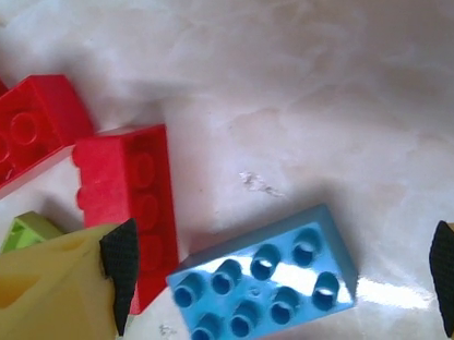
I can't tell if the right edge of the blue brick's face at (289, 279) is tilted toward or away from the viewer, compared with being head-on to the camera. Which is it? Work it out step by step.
Normal (right, down, forward): [-0.36, 0.22, -0.91]
Result: Toward.
